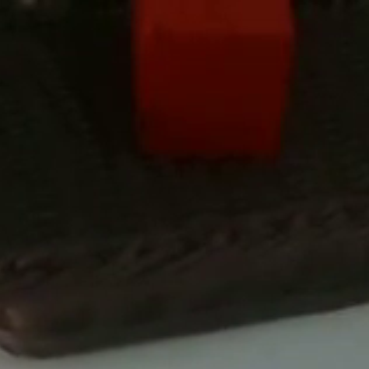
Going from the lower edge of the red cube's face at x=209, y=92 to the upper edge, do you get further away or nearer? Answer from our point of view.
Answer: nearer
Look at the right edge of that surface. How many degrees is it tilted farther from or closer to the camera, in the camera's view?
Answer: farther by 5°
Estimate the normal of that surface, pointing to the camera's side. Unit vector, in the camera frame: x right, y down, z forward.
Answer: x=0.05, y=0.69, z=-0.72
